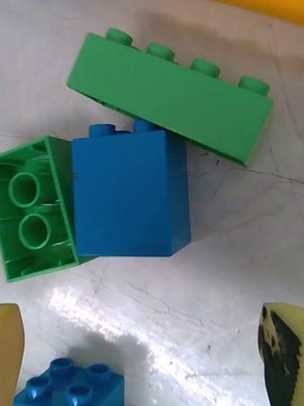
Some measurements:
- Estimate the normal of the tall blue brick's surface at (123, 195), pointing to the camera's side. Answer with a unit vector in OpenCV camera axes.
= [-0.28, 0.04, -0.96]
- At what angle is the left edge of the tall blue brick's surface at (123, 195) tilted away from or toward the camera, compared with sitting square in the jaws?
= 18° away from the camera
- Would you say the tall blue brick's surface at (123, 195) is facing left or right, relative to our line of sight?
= left
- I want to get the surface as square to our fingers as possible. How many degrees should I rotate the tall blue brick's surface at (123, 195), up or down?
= turn it 28° down
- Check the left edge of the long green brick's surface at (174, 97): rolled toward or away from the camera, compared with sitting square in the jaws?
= away from the camera
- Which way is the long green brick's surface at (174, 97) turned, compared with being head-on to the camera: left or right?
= left
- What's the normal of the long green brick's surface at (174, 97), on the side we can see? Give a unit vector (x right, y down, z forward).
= [-0.28, 0.04, -0.96]
